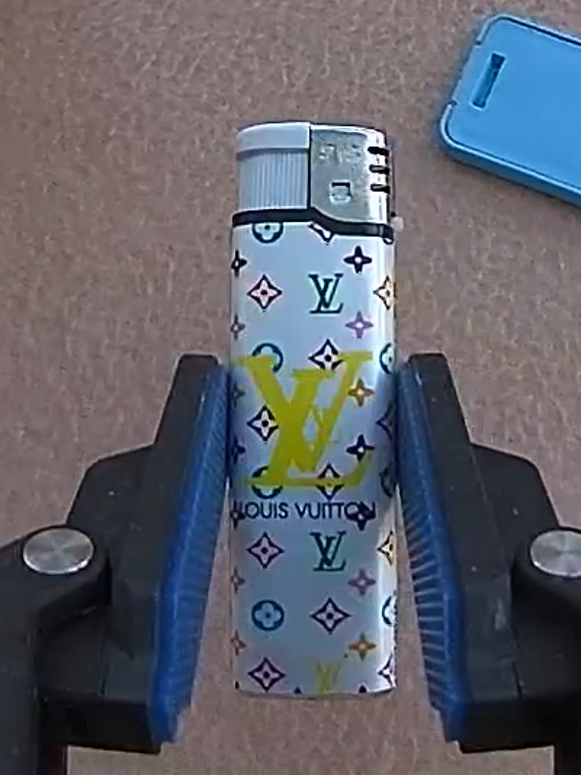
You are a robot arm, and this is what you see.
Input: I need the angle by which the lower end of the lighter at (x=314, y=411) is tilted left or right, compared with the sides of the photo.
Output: left by 1 deg
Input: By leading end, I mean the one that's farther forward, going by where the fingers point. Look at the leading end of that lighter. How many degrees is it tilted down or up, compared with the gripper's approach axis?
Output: up by 59 deg
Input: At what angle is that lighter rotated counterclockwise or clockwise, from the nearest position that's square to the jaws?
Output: clockwise by 1 deg
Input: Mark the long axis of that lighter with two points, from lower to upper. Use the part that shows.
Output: (x=307, y=696) and (x=320, y=124)
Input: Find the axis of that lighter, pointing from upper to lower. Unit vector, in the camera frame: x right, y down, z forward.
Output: x=-0.03, y=1.00, z=-0.02
